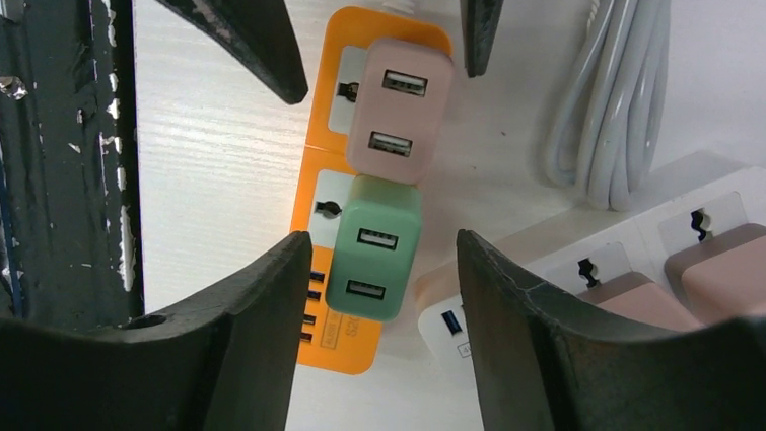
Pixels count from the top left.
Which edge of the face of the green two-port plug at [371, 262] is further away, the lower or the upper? lower
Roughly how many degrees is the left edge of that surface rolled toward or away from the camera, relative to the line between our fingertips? 2° away
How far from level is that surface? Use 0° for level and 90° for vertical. 2°
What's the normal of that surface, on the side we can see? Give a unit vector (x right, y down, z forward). [-0.05, 0.30, -0.95]
